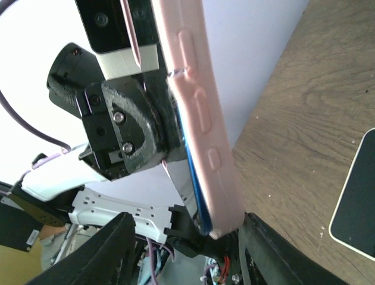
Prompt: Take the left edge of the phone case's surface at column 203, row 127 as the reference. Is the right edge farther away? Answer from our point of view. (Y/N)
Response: Y

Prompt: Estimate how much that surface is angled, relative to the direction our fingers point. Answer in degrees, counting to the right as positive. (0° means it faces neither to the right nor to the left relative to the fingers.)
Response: 19

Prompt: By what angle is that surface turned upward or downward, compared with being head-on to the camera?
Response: downward by 15 degrees

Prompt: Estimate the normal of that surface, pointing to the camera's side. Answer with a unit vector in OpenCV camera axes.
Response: (0.32, 0.29, -0.90)

